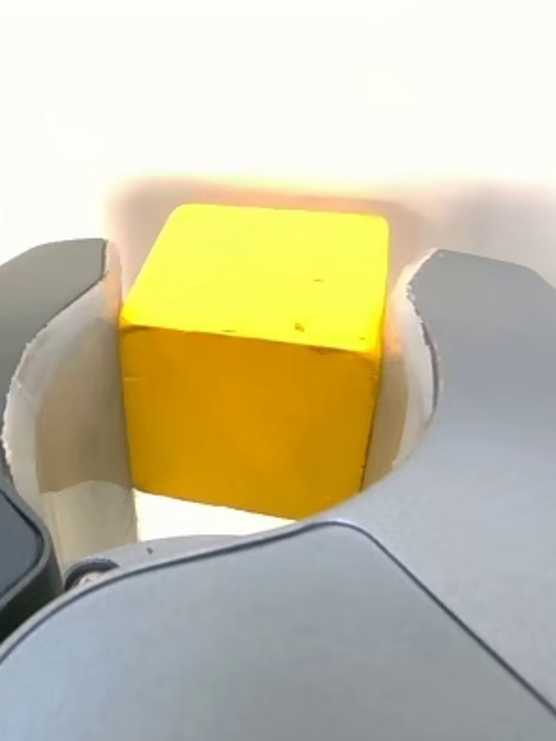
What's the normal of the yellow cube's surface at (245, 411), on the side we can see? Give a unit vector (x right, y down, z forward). x=-0.09, y=0.56, z=-0.83
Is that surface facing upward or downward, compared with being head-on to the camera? down
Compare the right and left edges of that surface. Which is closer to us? right
